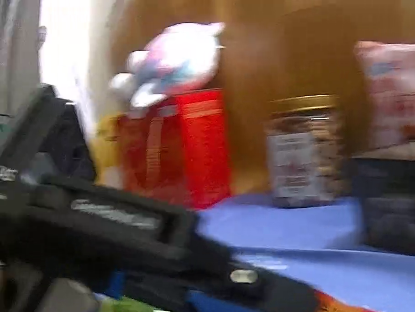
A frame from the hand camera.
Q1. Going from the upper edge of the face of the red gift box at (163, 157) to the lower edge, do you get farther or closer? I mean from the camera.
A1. farther

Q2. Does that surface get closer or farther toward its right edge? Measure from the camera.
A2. closer

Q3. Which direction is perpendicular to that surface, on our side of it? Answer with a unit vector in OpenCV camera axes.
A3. [-0.65, 0.19, -0.74]

